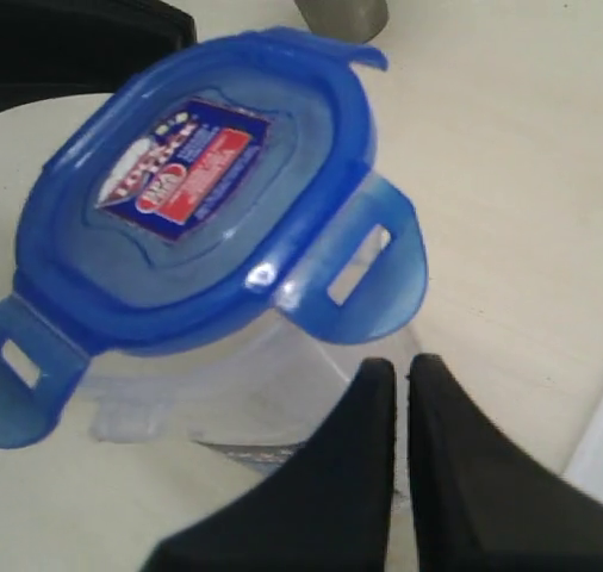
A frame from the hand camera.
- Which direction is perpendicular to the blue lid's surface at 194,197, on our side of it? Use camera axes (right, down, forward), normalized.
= x=-0.41, y=-0.49, z=-0.77
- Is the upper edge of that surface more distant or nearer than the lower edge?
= more distant
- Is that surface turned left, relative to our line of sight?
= yes
